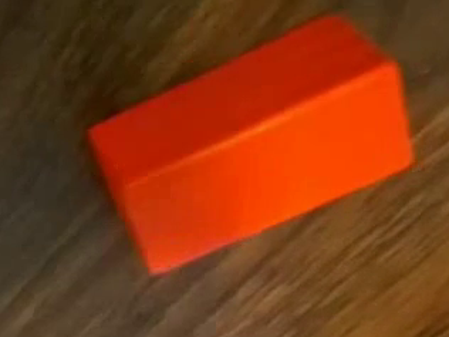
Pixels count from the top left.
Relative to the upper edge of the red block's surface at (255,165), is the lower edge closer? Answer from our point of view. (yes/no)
no
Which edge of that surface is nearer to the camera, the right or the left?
left
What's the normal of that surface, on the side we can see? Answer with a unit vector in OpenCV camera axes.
x=0.37, y=0.49, z=-0.79
